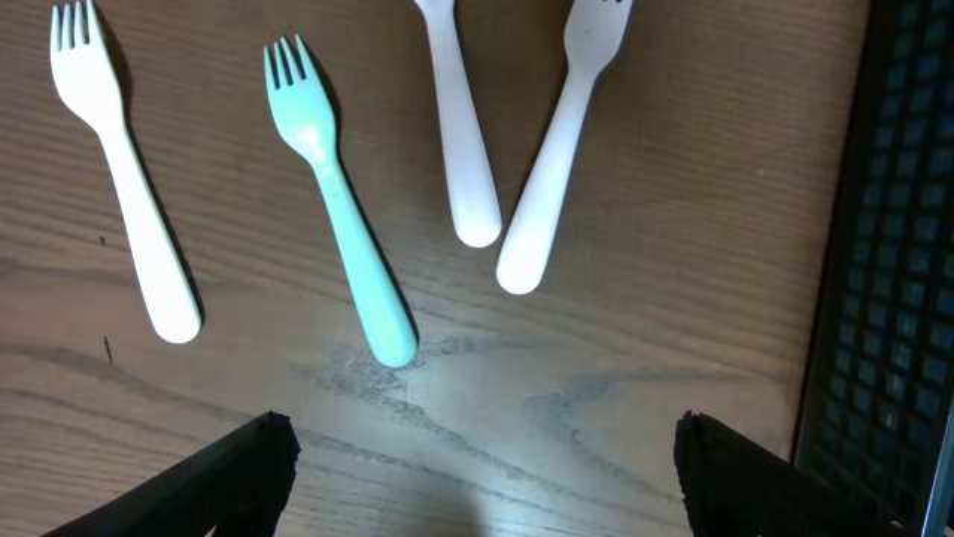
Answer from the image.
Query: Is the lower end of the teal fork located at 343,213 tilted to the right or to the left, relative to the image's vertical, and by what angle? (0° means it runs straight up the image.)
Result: right by 21°
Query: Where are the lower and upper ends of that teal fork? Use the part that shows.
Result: 402,366 and 276,39
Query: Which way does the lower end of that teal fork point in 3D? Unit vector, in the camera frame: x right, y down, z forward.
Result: (0.32, 0.93, 0.17)
